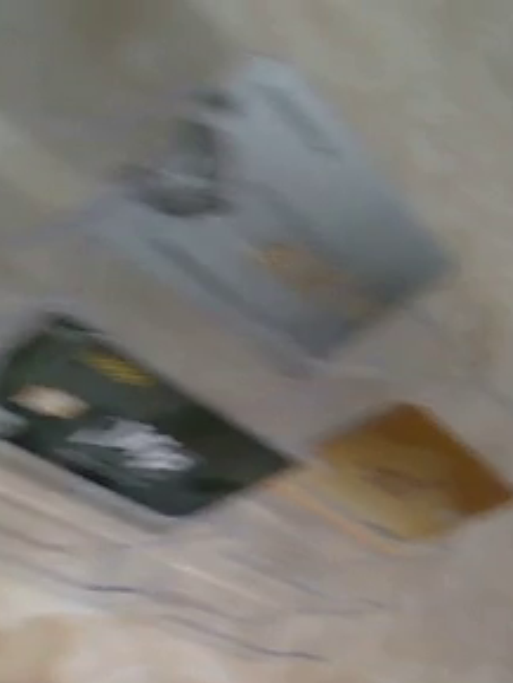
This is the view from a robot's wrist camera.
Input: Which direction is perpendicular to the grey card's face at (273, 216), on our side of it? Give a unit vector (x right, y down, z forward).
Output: (0.26, 0.70, -0.67)
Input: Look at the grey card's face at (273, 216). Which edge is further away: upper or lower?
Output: lower
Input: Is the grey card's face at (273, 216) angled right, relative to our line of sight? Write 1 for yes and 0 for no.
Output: 1
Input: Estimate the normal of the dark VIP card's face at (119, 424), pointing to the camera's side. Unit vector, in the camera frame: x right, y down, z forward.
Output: (0.16, 0.74, -0.65)
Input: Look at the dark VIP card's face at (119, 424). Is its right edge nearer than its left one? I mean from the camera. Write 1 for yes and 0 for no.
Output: 0
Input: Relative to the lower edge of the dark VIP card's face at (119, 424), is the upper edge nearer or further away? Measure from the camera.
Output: nearer
